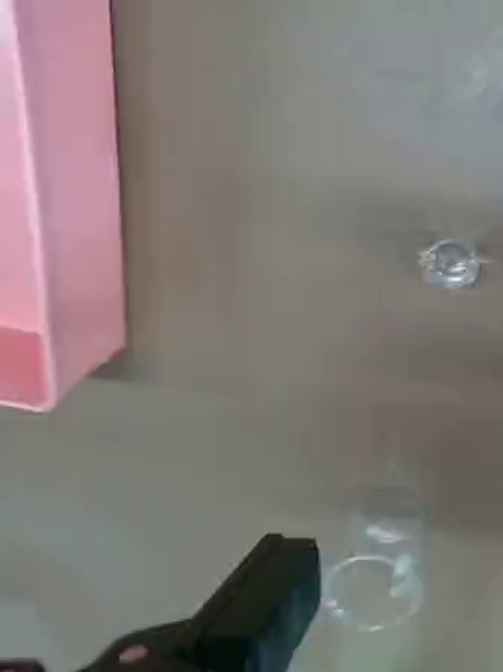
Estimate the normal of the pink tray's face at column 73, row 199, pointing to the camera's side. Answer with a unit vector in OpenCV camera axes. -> (0.96, 0.14, -0.25)
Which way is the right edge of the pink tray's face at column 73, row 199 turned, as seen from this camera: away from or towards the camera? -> Away.
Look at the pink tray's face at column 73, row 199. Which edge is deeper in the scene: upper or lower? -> Lower.
